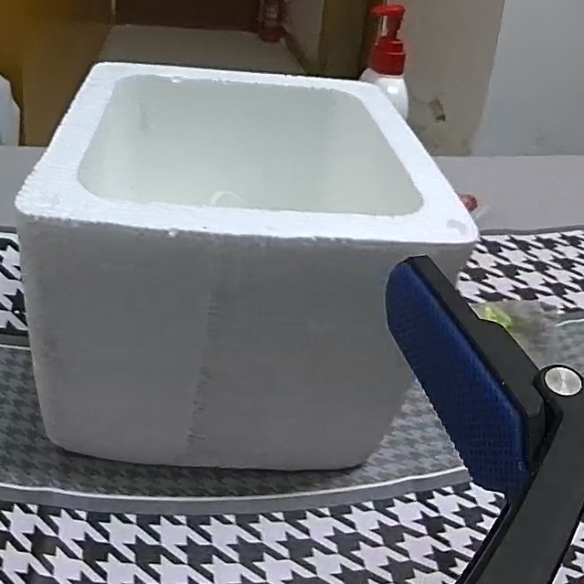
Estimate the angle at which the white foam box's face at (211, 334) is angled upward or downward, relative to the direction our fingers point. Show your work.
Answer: Normal (right, down, forward): x=0.13, y=0.66, z=-0.74
Fingers: x=-0.23, y=-0.57, z=0.79
Result: Downward by 6 degrees
